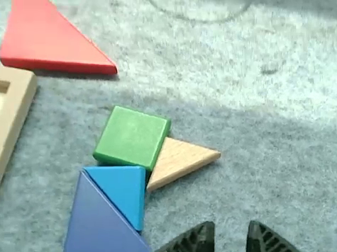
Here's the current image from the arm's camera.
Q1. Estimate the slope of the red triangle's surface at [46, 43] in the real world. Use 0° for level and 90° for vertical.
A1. 1°

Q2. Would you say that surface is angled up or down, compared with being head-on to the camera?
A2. up

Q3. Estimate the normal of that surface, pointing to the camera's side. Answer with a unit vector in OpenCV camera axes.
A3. x=-0.02, y=-0.46, z=-0.89

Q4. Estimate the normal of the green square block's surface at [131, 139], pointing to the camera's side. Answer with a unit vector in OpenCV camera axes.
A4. x=-0.09, y=-0.50, z=-0.86

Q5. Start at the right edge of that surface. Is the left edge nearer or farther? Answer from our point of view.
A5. farther

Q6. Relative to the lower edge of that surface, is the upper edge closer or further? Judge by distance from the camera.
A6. further

